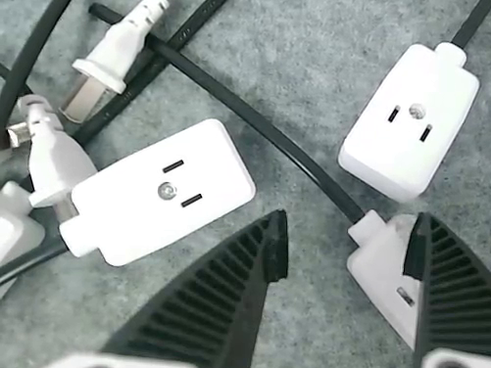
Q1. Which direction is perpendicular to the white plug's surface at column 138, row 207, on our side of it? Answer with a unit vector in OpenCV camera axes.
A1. [-0.07, 0.07, -1.00]

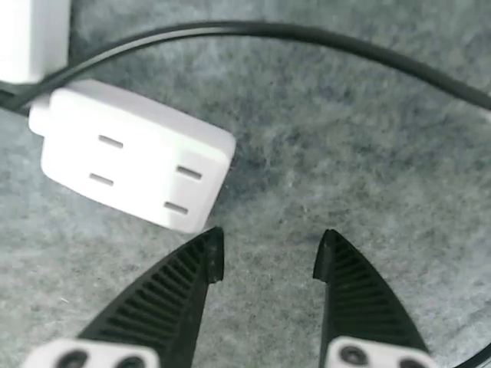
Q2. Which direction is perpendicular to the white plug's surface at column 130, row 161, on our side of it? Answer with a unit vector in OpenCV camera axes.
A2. [-0.15, 0.38, -0.91]

